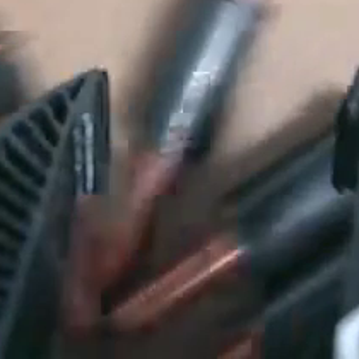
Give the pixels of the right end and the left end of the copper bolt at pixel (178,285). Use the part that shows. (239,244) and (114,328)
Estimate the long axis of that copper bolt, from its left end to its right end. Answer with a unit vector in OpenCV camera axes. x=0.82, y=-0.53, z=-0.20
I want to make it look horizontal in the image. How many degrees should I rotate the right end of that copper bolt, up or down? turn it down by 34°
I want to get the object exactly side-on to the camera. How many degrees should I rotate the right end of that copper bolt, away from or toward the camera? turn it away from the camera by 15°
